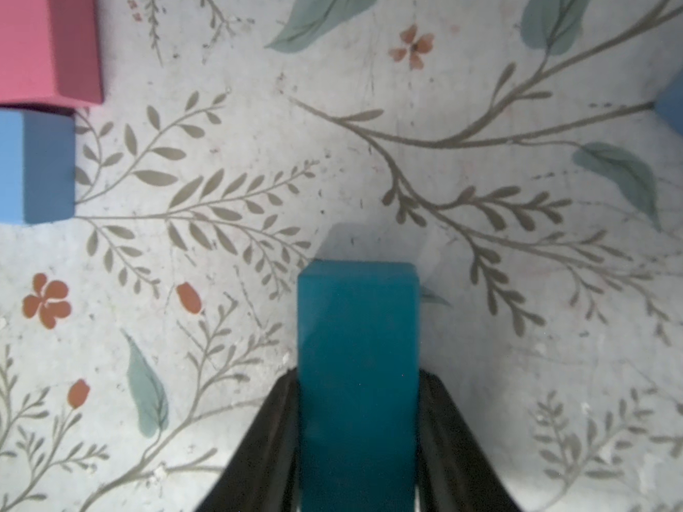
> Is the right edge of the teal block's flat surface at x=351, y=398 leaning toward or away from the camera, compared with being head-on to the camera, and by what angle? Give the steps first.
Normal (right, down, forward): (-0.12, 0.19, -0.97)
Result: 6° toward the camera.
